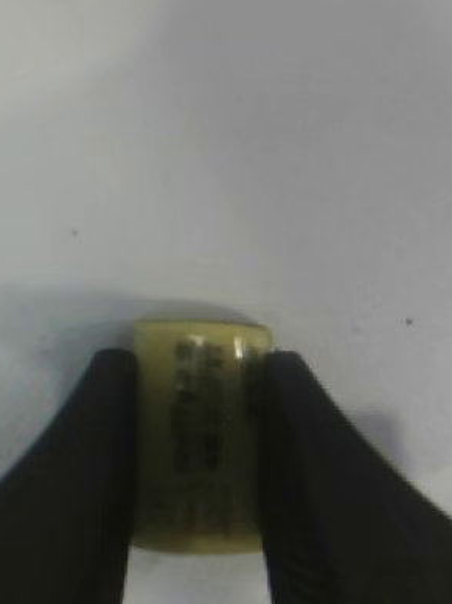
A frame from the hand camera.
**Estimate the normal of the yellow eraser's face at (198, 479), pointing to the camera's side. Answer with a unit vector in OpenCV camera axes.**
[0.04, -0.04, -1.00]

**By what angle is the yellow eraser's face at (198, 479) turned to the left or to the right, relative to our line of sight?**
0°.

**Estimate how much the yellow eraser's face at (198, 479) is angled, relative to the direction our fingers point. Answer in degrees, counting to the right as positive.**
-1

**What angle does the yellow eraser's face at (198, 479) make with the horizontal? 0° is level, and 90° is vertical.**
8°.

